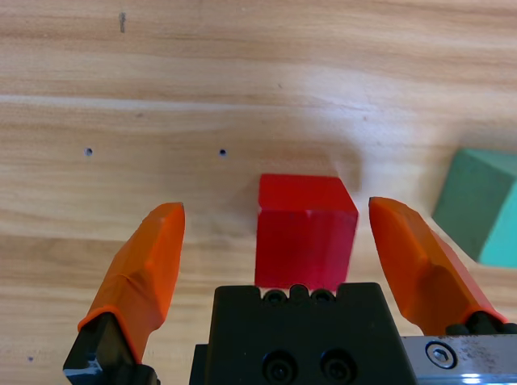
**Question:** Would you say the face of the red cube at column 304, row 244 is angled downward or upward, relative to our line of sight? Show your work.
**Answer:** Normal (right, down, forward): x=-0.03, y=0.38, z=-0.92
Result: Downward

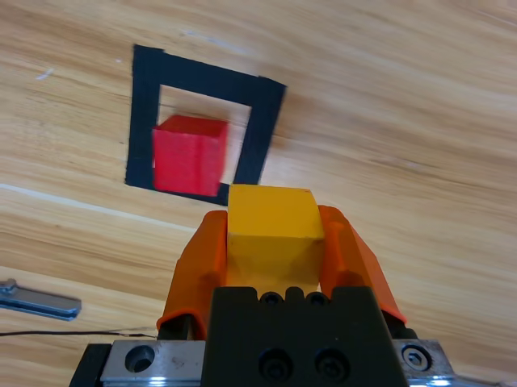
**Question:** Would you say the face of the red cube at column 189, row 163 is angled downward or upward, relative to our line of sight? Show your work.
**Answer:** Normal (right, down, forward): x=-0.01, y=0.51, z=-0.86
Result: Downward

